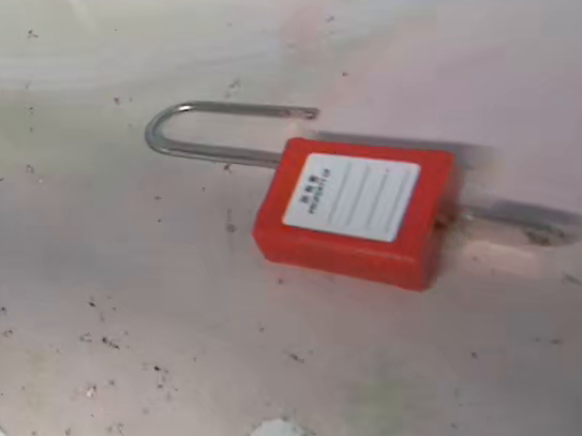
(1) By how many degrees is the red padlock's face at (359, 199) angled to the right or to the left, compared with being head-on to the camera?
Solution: to the left by 10 degrees
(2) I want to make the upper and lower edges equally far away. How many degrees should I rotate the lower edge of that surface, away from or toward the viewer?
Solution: turn it away from the viewer by 30 degrees
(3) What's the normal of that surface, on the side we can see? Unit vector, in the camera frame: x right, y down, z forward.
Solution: x=-0.19, y=-0.48, z=-0.86
